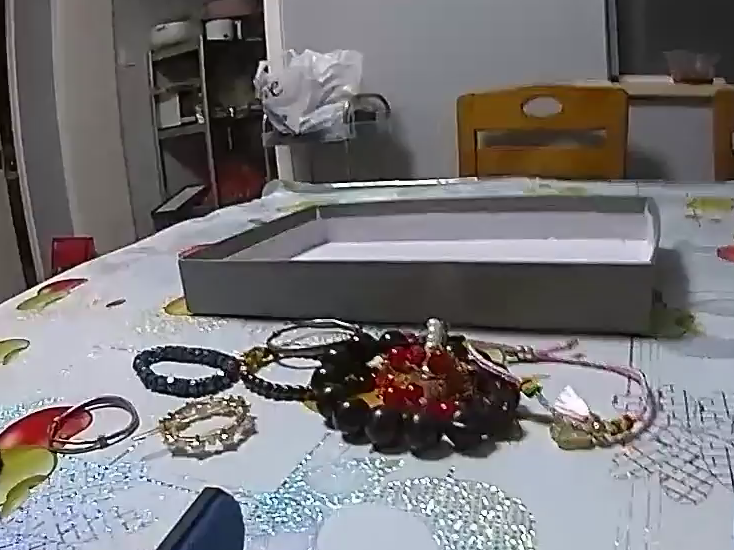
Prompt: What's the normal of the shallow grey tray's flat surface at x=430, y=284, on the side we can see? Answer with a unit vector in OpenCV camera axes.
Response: x=-0.42, y=0.33, z=-0.85

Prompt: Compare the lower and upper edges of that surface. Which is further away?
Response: the lower edge

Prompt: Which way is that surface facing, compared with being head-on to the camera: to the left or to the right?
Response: to the left

